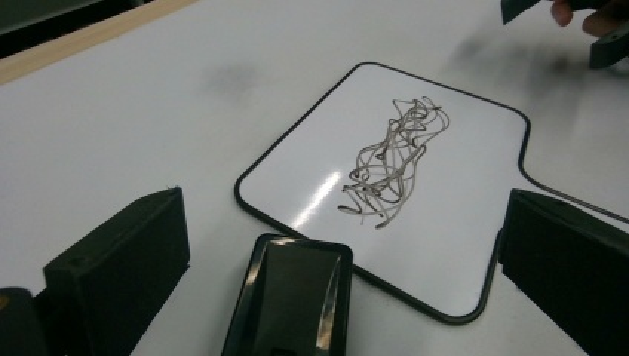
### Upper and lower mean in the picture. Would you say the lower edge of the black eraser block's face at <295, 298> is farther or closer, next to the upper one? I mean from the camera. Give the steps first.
Normal (right, down, forward): (0.01, -0.64, -0.77)
Result: closer

